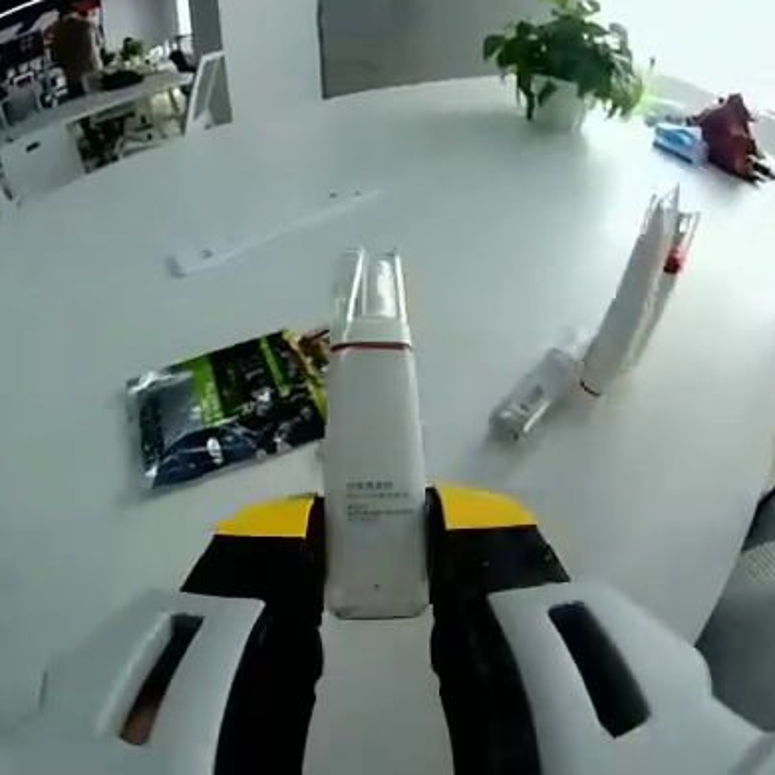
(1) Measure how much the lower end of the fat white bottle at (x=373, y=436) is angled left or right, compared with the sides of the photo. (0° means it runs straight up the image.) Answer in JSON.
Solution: {"direction": "right", "degrees": 1}
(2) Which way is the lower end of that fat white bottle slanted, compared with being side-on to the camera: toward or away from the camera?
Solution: Toward.
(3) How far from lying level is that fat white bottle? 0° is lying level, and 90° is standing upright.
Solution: 12 degrees.
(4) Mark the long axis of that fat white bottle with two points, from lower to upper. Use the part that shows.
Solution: (x=378, y=618) and (x=369, y=251)
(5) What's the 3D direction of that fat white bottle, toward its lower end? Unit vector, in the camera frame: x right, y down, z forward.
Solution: x=0.04, y=0.90, z=-0.44
